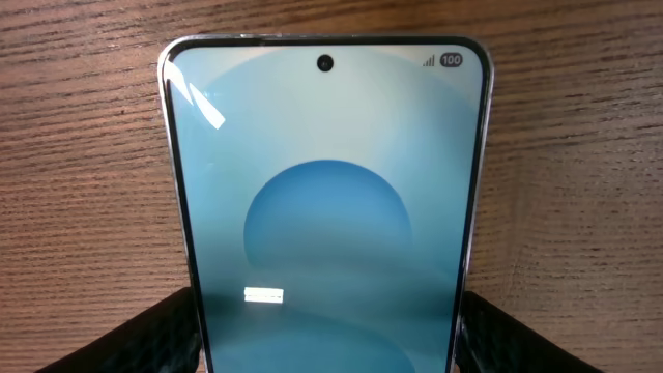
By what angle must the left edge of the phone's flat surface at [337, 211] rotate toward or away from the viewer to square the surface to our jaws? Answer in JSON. {"turn": "away", "degrees": 1}
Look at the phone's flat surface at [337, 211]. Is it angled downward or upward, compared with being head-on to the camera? down
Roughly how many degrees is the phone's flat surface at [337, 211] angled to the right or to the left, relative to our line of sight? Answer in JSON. {"direction": "right", "degrees": 2}
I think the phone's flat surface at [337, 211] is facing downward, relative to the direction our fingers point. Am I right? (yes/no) no
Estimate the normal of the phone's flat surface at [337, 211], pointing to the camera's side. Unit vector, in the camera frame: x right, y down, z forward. (0.01, 0.28, -0.96)
